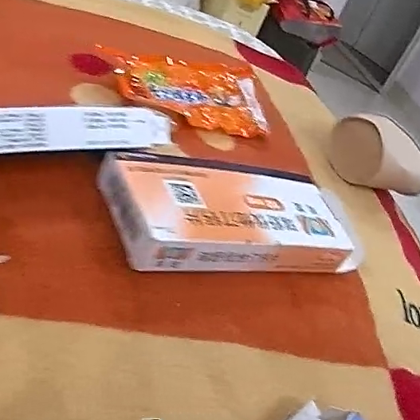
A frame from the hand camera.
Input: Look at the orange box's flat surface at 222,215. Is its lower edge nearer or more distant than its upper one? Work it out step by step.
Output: Normal (right, down, forward): x=0.48, y=-0.67, z=-0.56
Result: nearer
